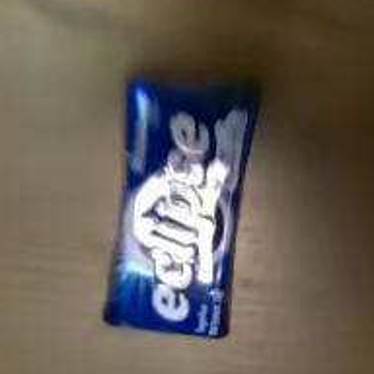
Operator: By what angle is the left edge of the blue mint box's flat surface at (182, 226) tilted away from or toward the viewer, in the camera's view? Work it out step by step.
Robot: Normal (right, down, forward): [-0.03, 0.27, -0.96]
Result: 2 deg away from the viewer
